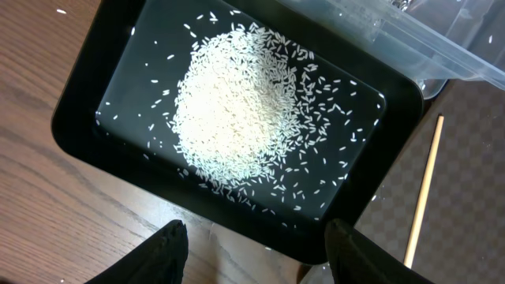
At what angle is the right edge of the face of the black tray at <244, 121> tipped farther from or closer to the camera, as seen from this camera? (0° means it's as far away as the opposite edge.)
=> 1 degree farther.
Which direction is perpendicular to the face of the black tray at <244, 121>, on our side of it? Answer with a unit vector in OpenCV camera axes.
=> x=0.04, y=0.16, z=-0.99
